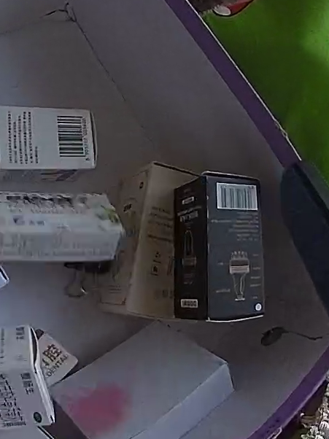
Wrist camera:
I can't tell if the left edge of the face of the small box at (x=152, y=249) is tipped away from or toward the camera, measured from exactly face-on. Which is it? Toward the camera
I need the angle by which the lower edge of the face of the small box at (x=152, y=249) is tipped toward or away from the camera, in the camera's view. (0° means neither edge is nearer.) Toward the camera by 5°
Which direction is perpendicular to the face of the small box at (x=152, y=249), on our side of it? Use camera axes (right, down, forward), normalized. [0.35, -0.15, -0.93]
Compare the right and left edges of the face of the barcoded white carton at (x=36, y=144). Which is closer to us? The left edge
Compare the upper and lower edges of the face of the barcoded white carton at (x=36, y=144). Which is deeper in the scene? The upper edge
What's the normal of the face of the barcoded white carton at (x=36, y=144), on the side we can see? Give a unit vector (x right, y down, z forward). [0.44, -0.12, -0.89]
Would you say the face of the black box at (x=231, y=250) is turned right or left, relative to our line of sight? Right
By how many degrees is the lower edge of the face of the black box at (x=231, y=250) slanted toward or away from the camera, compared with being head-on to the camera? Toward the camera by 6°
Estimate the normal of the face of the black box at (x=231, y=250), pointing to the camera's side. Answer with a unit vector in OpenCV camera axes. [0.42, -0.13, -0.90]
